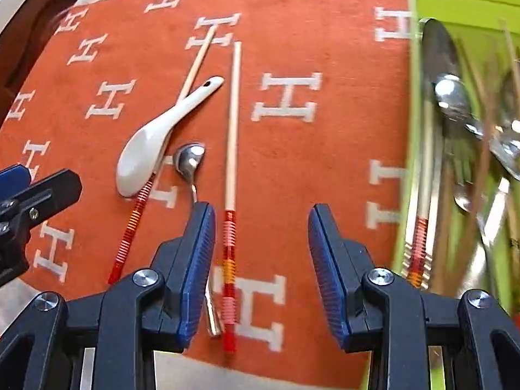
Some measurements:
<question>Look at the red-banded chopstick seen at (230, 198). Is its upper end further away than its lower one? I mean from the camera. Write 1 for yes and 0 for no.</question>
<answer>1</answer>
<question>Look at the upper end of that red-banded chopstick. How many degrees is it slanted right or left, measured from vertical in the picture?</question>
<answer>2 degrees right.</answer>
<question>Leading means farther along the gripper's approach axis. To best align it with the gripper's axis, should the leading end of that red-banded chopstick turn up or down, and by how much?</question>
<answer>Turn it 43 degrees down.</answer>
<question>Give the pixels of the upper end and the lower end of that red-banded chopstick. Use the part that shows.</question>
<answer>(237, 41) and (228, 353)</answer>
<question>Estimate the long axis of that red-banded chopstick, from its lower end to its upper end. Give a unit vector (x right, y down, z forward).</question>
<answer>x=-0.01, y=-0.93, z=0.36</answer>
